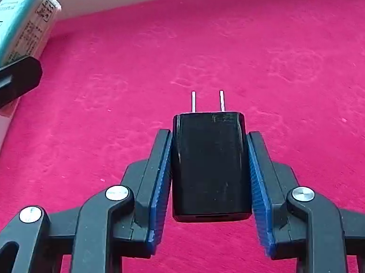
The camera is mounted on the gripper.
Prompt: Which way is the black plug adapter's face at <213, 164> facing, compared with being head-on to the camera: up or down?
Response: Up

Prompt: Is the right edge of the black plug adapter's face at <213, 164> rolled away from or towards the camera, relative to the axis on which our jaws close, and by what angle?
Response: Away by 1°

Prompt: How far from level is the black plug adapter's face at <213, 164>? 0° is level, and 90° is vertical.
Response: 20°

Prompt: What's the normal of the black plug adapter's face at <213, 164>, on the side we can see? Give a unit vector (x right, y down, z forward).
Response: x=-0.05, y=-0.35, z=-0.94

